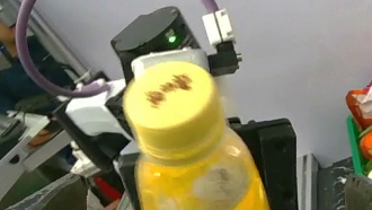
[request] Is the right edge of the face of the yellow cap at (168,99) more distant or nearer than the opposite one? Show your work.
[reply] Normal (right, down, forward): [-0.21, -0.63, -0.74]
Result: Nearer
